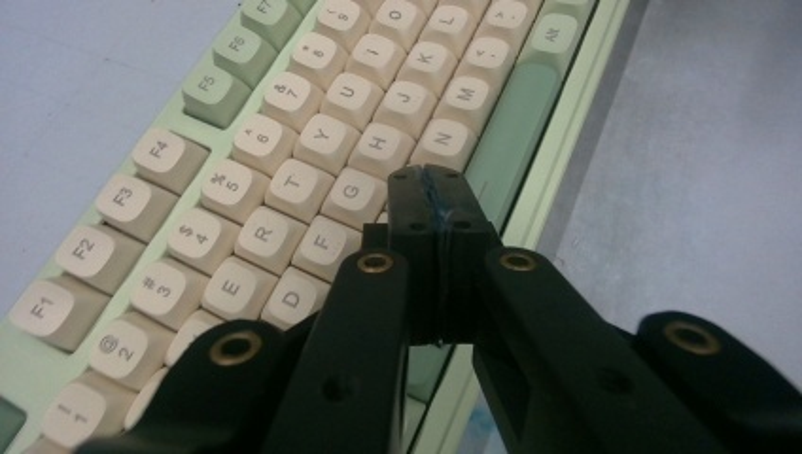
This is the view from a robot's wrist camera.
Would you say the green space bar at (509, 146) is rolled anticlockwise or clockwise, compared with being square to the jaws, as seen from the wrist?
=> clockwise
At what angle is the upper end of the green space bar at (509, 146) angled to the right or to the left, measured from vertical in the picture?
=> to the right by 21 deg
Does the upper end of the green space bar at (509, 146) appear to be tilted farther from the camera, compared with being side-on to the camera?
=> yes
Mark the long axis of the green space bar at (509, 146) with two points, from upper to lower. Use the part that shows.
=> (541, 64) and (480, 222)
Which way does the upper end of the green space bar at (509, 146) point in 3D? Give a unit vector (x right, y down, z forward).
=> [0.39, -0.87, 0.30]
